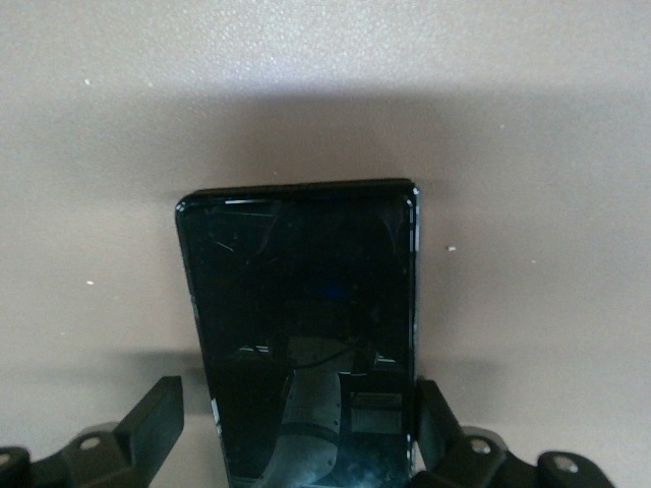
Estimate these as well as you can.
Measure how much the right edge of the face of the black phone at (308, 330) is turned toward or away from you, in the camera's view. Toward by 7°
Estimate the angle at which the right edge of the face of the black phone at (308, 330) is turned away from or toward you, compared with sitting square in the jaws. Toward by 4°
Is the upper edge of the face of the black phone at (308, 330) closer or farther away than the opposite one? Closer
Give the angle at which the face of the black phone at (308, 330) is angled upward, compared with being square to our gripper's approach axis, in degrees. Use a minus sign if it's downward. -12
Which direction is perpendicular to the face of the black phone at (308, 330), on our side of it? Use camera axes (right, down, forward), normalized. (-0.07, 0.32, -0.95)
